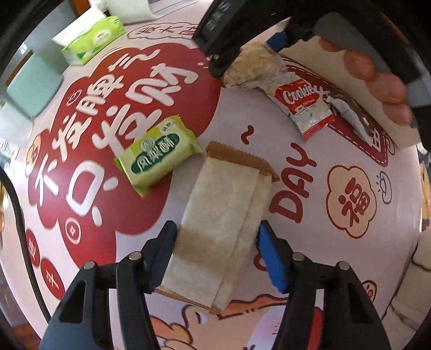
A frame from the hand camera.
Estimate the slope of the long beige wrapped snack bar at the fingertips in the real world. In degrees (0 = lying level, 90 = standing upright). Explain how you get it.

Ends: upper (237, 163); lower (193, 307)
Axis, lower to upper (right, down, forward): (0.28, -0.93, 0.25)
Up: (0.00, -0.28, -0.96)
Result: 2 deg

